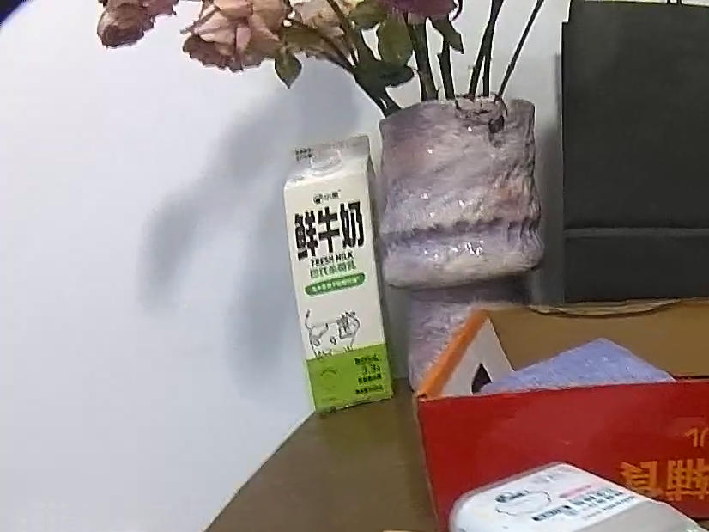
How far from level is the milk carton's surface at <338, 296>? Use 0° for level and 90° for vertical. 89°
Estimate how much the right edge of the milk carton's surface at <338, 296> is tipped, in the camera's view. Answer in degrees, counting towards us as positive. 9
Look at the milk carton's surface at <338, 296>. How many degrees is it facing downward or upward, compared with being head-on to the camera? 7° down
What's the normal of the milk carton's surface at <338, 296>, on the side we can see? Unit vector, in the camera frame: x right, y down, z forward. x=-0.14, y=0.07, z=-0.99
